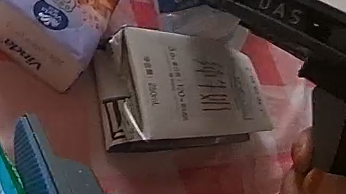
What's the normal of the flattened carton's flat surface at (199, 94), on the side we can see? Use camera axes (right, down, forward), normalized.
(0.75, -0.29, -0.59)
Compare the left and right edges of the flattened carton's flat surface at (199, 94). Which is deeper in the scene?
right
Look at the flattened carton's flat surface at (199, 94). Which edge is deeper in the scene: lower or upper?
upper
